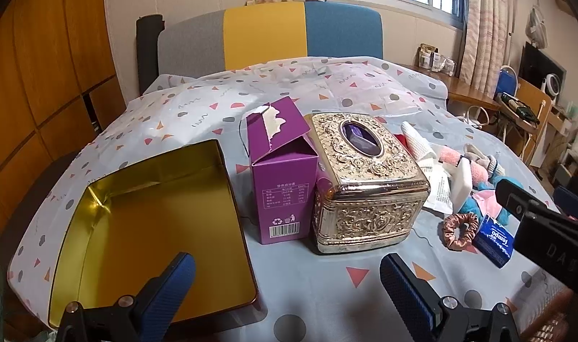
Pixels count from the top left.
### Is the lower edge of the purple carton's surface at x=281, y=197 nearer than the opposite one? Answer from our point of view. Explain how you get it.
Normal (right, down, forward): [0.24, 0.58, -0.78]
Result: nope

